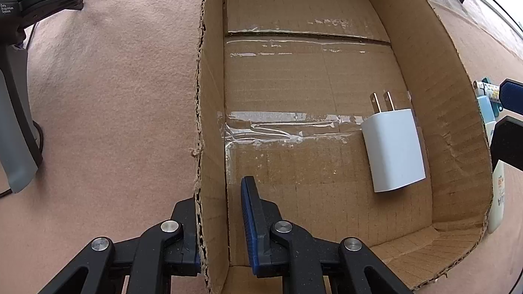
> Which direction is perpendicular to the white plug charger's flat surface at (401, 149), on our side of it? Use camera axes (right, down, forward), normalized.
(0.00, -0.20, -0.98)
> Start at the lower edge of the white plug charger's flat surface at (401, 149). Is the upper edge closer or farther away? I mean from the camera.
Farther away
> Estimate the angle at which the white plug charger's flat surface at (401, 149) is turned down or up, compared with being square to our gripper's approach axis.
Up by 33°
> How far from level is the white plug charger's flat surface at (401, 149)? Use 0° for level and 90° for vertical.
7°
